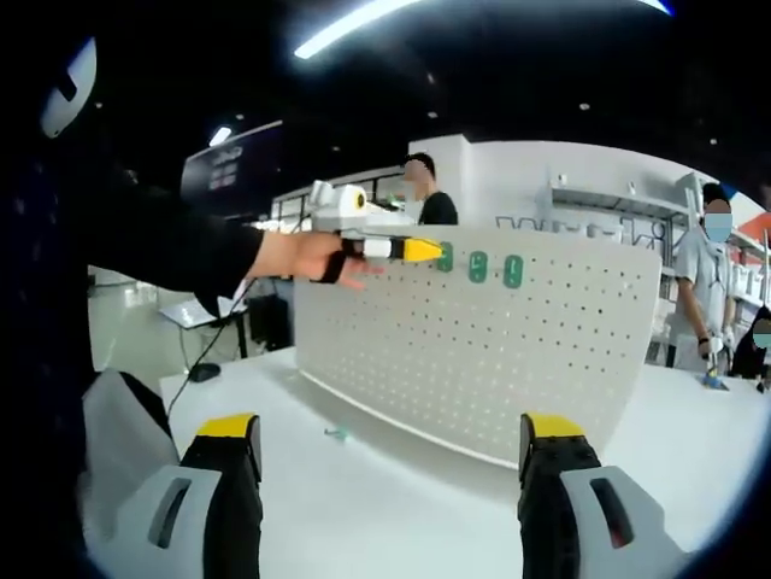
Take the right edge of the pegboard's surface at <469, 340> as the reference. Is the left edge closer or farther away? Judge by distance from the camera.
Farther away
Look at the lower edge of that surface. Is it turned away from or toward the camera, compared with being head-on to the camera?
Away
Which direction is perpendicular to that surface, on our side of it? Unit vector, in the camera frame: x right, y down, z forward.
(-0.60, 0.08, -0.80)
